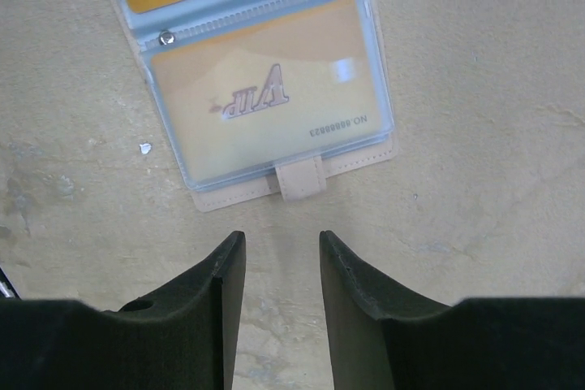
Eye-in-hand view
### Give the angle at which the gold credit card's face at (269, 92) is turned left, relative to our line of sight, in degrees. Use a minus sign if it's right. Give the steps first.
Normal (right, down, forward): [0.09, 0.39, -0.92]
Result: -2

